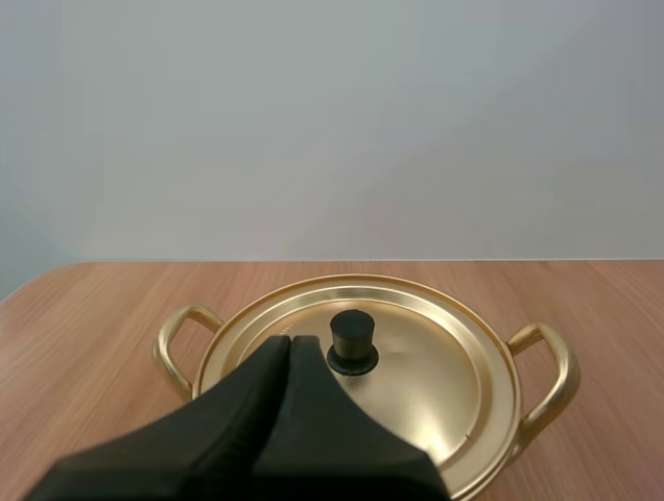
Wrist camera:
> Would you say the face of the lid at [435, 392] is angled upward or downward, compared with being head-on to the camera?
Upward.
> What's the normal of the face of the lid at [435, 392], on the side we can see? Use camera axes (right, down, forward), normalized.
(-0.06, -0.87, -0.48)
